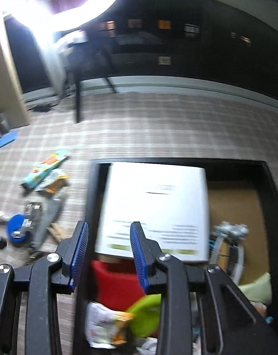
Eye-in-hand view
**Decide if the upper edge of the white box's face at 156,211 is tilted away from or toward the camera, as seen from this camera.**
Away

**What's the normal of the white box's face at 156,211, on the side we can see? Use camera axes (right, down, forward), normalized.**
(0.00, -0.52, -0.85)

